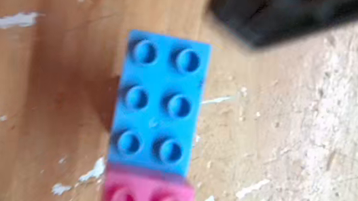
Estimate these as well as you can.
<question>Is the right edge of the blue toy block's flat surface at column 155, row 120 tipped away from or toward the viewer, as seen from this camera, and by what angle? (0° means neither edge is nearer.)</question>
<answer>7° away</answer>
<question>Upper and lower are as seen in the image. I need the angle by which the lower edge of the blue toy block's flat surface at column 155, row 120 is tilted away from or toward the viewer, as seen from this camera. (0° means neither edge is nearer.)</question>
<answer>4° toward</answer>
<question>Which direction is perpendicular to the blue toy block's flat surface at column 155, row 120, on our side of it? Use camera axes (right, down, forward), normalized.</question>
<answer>[0.17, -0.10, -0.98]</answer>
